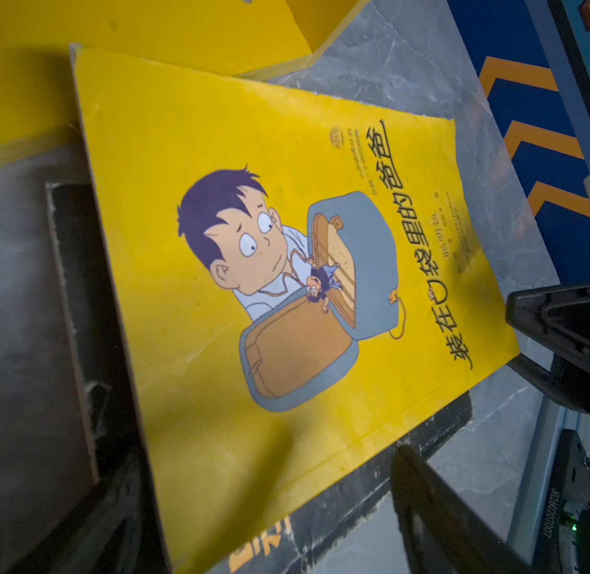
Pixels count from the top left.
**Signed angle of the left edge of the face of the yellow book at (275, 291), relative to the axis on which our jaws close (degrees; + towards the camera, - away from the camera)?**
31

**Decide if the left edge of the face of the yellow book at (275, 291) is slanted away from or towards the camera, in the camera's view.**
Towards the camera.

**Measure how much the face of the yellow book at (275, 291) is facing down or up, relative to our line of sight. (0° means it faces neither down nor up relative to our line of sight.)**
Up by 12 degrees.

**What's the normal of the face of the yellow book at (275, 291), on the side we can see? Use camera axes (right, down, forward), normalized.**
x=0.59, y=-0.19, z=-0.79

